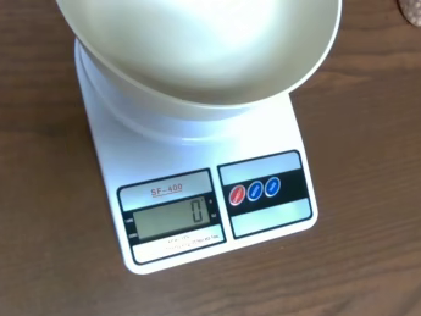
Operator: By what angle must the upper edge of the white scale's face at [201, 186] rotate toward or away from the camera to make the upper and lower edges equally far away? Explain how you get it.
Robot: Normal (right, down, forward): (0.24, -0.18, -0.95)
Result: turn it toward the camera by 7°
